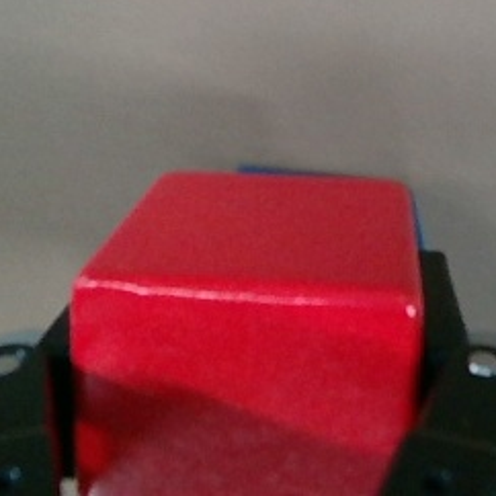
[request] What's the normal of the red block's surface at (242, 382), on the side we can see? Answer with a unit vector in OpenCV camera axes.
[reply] (-0.12, 0.42, -0.90)
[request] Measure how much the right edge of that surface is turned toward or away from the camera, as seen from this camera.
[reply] toward by 8°
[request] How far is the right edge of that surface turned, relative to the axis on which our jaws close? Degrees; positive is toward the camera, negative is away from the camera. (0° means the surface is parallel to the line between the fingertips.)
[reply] 2
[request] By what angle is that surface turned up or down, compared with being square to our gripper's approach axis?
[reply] down by 1°
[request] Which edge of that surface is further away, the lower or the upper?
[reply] lower
